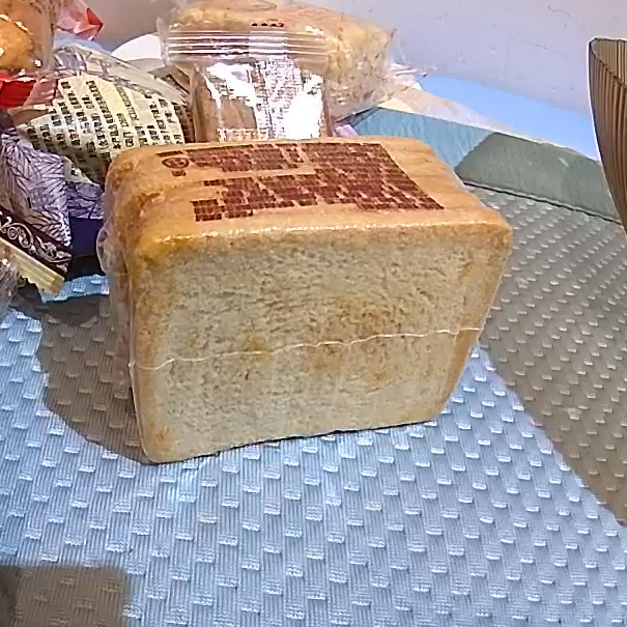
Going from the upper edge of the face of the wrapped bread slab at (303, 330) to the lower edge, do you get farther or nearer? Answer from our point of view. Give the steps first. Normal (right, down, forward): [0.33, 0.60, -0.73]
Result: Farther
